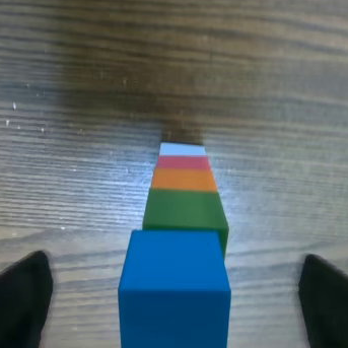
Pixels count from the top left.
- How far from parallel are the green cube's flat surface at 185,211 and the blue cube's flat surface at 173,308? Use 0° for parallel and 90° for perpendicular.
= 82 degrees
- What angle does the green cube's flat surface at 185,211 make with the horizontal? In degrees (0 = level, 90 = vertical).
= 86 degrees
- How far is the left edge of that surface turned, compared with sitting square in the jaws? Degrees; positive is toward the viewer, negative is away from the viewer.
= -1
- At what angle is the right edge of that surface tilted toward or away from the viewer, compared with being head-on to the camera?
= Away from the viewer by 2 degrees
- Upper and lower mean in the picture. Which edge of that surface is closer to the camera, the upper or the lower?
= The lower edge
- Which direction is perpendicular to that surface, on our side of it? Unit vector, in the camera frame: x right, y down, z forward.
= x=0.00, y=-0.92, z=-0.40
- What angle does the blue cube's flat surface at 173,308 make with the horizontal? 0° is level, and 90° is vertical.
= 4 degrees
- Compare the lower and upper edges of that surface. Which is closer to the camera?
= The upper edge
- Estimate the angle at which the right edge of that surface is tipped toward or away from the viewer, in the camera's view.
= 0 degrees
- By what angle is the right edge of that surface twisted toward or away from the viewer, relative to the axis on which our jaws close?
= 0 degrees
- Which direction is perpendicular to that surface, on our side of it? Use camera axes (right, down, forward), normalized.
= x=0.00, y=0.27, z=-0.96
